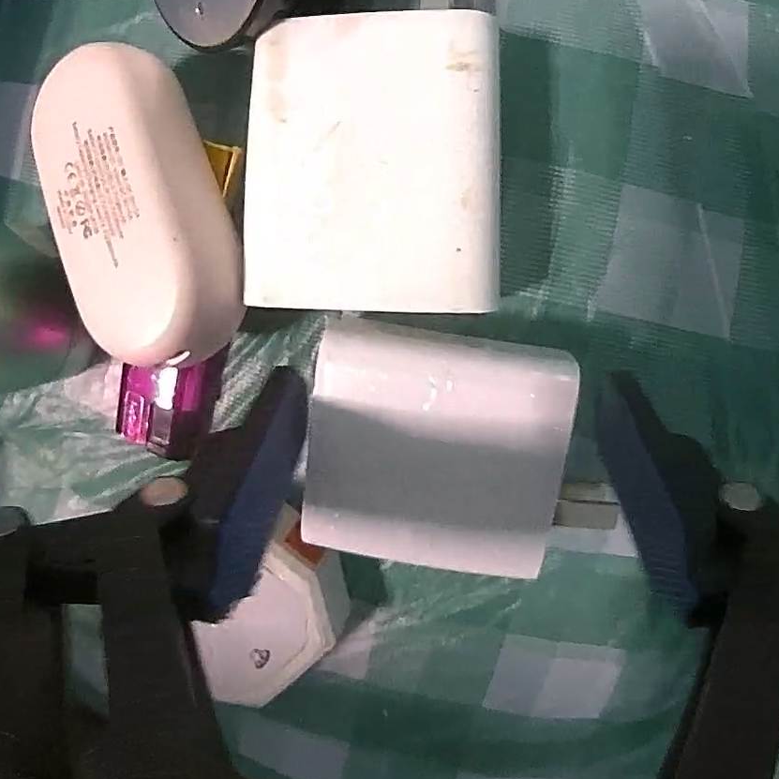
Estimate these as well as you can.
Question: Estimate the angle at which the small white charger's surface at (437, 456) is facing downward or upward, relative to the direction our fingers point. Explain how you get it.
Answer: Normal (right, down, forward): x=-0.15, y=0.24, z=-0.96
Fingers: x=0.09, y=-0.50, z=0.86
Result: 16 degrees up

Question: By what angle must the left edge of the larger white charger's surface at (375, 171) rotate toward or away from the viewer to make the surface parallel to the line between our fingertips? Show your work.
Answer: Normal (right, down, forward): x=-0.16, y=0.25, z=-0.95
Line between the fingertips: x=1.00, y=0.02, z=-0.10
Result: turn it 4 degrees toward the viewer

